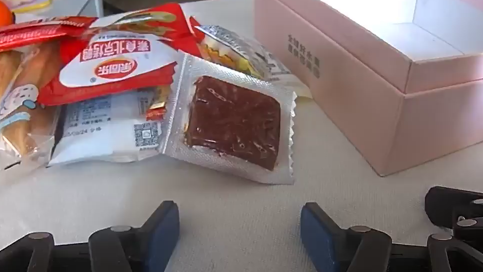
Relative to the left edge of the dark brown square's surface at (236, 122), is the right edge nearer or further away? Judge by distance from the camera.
Further away
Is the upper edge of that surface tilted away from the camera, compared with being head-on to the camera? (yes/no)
Yes
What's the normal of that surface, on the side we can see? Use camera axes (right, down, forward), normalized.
[0.38, -0.35, -0.85]
